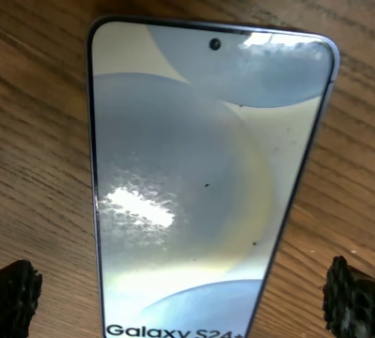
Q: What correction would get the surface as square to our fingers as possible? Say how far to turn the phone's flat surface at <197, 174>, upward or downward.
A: Turn it up by 2 degrees.
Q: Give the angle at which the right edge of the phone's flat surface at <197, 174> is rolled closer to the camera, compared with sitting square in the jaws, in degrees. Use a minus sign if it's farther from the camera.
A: -1
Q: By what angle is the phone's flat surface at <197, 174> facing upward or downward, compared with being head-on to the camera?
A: Down by 29 degrees.
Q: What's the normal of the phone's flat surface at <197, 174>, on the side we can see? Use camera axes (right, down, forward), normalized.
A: (0.02, 0.47, -0.88)
